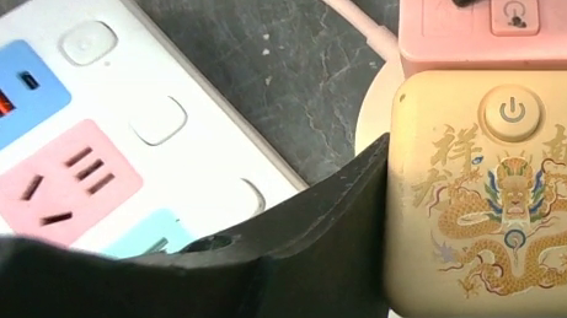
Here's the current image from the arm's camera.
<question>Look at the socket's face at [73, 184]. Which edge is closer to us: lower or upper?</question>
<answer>lower</answer>
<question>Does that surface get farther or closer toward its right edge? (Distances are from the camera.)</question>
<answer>closer</answer>
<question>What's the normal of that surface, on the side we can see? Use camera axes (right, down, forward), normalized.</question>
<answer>[-0.30, -0.29, -0.91]</answer>
